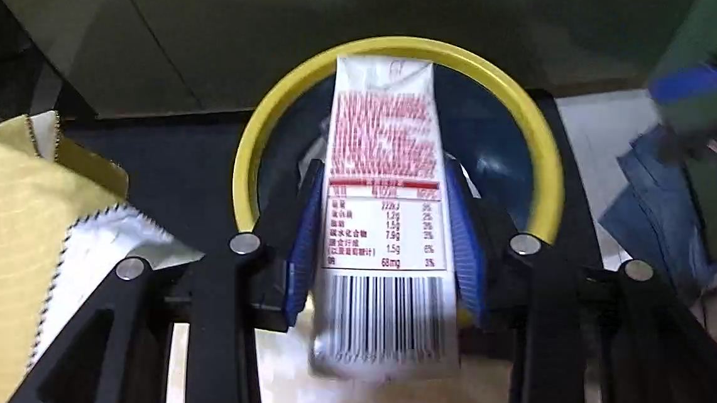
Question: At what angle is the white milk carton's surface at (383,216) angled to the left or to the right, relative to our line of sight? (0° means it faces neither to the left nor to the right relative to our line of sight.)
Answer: right by 7°

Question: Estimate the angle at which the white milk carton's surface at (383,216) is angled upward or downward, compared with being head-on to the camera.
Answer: up by 24°

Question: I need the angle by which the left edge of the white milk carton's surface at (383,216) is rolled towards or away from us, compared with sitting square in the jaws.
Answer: towards by 5°

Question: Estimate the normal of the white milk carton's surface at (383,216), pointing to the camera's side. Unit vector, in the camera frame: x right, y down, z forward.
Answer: (0.05, -0.45, -0.89)

